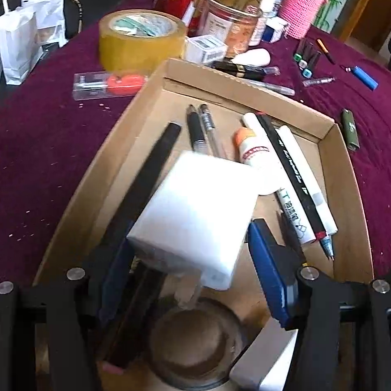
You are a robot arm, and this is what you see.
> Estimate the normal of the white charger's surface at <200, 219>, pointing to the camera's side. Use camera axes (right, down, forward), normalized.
[0.03, -0.53, -0.85]
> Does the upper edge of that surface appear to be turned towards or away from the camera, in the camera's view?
away from the camera
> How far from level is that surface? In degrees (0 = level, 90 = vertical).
11°
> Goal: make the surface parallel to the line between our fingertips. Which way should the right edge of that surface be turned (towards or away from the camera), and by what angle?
turn it towards the camera by 1°
